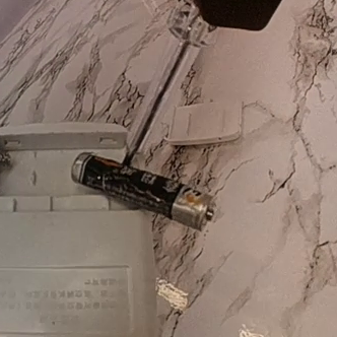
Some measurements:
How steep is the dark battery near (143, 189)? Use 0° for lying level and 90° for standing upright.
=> 15 deg.
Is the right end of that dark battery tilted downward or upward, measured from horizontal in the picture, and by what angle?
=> Down by 20 deg.
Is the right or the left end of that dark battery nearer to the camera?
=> Right.
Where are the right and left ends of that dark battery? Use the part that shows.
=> (213, 215) and (73, 165)
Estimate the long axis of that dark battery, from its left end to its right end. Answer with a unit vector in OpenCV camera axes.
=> (0.91, 0.28, -0.32)
